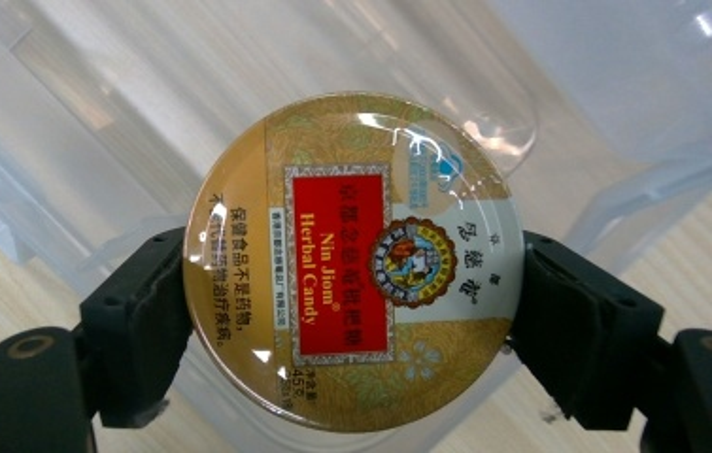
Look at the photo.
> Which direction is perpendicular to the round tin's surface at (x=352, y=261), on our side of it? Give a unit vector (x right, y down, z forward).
[0.11, 0.04, -0.99]
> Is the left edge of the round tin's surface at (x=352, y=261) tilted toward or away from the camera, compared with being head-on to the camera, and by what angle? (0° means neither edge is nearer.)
Toward the camera by 6 degrees
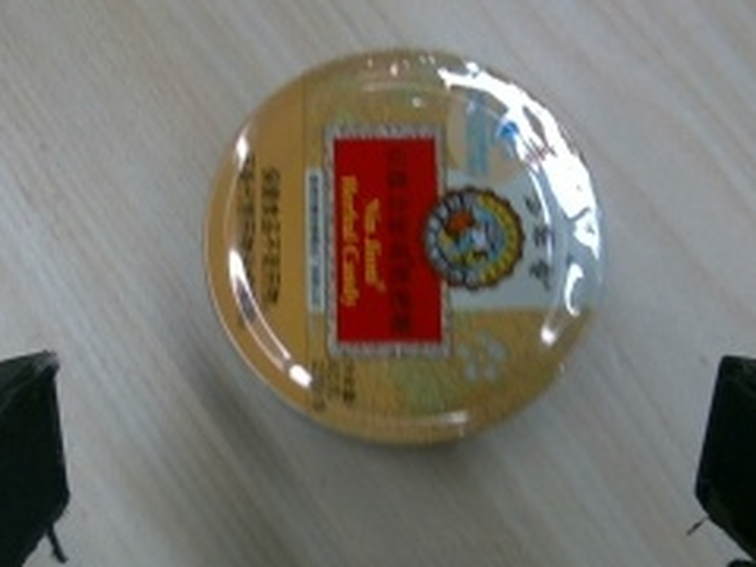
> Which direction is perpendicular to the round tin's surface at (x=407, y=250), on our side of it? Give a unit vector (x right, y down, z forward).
[0.07, -0.14, -0.99]
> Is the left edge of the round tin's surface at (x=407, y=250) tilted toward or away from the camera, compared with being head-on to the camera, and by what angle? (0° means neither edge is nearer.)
Toward the camera by 7 degrees
